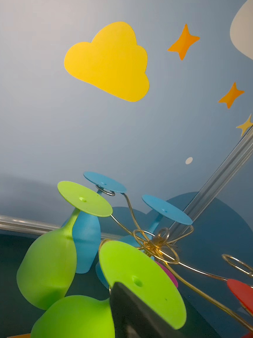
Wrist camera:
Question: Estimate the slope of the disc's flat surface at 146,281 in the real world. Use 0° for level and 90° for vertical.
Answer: 7 deg.

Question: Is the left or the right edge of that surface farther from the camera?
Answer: The right edge.

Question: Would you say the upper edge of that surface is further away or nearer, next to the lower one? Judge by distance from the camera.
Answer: Further away.

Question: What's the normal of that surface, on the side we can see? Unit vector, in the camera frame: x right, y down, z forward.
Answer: x=0.48, y=-0.82, z=-0.32

